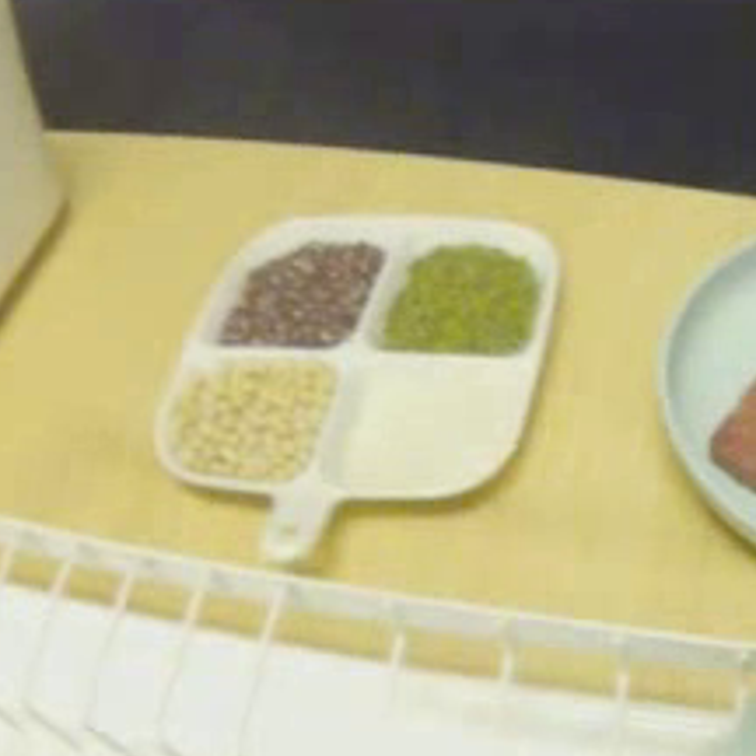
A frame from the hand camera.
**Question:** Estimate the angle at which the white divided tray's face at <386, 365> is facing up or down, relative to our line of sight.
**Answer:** Up by 44 degrees.

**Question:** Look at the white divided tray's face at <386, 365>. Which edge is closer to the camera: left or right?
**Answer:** Right.

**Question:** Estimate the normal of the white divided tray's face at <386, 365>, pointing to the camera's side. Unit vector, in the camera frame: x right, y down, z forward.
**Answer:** x=-0.19, y=-0.67, z=-0.72

